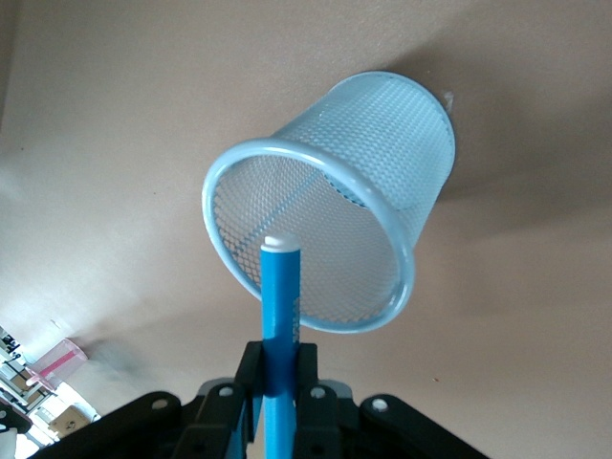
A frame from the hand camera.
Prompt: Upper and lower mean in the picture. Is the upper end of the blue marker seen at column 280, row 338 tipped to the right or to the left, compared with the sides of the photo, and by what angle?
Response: 0 deg

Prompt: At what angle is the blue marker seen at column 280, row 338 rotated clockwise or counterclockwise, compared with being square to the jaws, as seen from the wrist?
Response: CW by 2 deg

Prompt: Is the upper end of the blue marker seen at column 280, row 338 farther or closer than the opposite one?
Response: closer

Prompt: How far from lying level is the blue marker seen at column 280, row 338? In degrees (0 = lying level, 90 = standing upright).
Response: 30 deg

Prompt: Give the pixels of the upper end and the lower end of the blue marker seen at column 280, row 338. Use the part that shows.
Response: column 281, row 234 and column 280, row 458

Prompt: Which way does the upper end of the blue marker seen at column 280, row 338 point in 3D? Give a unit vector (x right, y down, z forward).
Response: [0.01, -0.99, -0.11]

